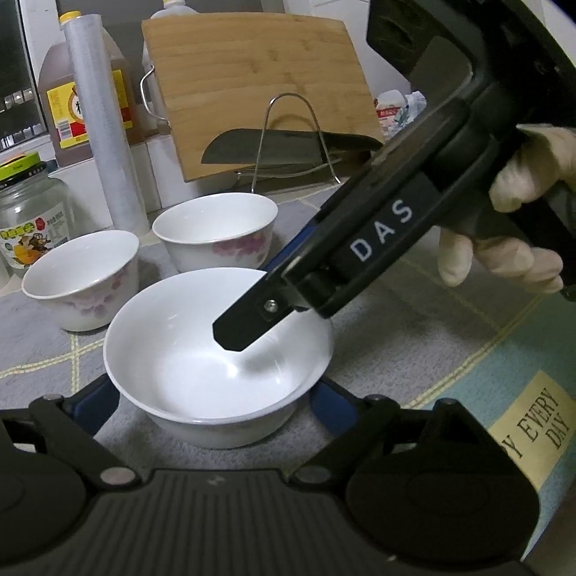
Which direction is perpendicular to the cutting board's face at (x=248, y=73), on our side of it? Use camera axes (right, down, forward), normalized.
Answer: [0.48, 0.18, -0.86]
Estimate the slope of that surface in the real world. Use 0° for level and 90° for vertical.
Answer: 71°
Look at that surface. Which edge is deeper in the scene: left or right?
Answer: The right edge
